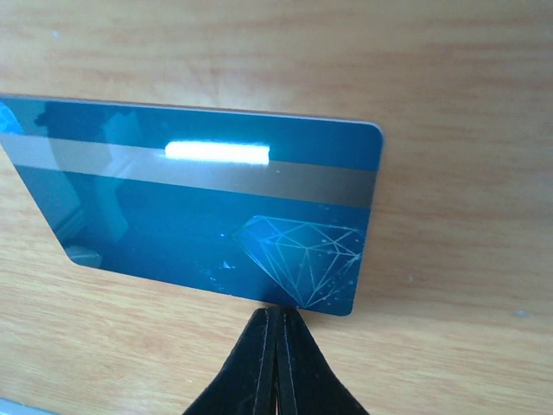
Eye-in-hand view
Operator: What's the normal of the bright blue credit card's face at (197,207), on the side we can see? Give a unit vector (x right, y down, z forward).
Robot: (-0.23, 0.61, -0.76)
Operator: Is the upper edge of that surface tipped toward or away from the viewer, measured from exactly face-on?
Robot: Toward.
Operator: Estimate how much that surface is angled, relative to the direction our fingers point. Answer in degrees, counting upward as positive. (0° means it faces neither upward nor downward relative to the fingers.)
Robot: -13
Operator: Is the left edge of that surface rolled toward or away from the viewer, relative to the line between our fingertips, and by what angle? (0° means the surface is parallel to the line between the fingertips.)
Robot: Away by 13°.
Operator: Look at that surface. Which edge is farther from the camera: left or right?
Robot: Left.
